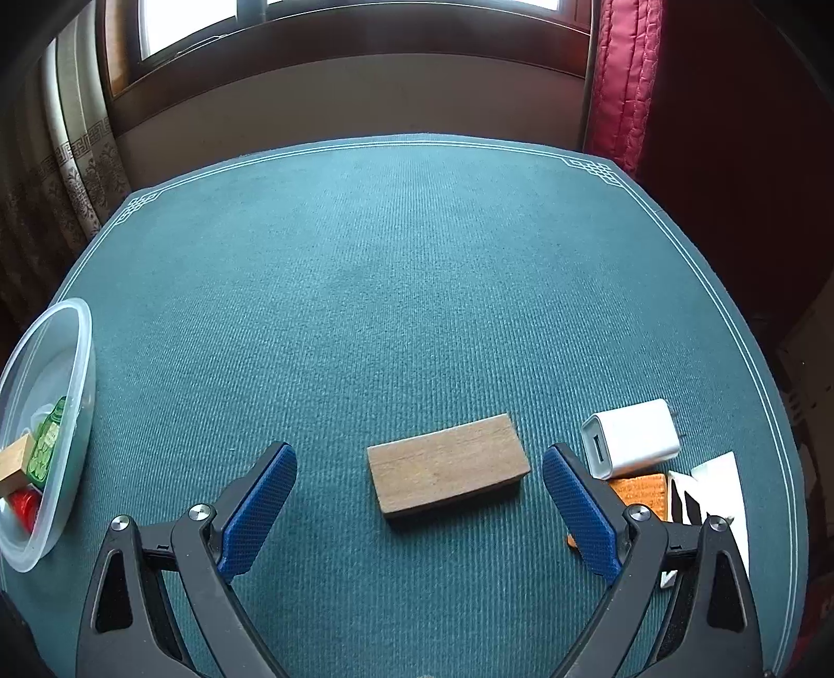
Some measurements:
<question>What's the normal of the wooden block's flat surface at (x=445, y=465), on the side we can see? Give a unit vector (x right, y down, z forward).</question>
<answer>(0.02, -0.60, -0.80)</answer>
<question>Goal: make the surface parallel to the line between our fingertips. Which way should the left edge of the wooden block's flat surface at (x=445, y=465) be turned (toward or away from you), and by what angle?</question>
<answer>0°</answer>
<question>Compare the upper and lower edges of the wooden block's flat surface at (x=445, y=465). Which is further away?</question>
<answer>The upper edge</answer>
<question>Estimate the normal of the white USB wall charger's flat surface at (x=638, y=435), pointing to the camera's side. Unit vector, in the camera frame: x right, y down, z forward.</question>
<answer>(-0.06, -0.58, -0.82)</answer>
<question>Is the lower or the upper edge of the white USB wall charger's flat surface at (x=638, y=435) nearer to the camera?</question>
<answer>The lower edge</answer>
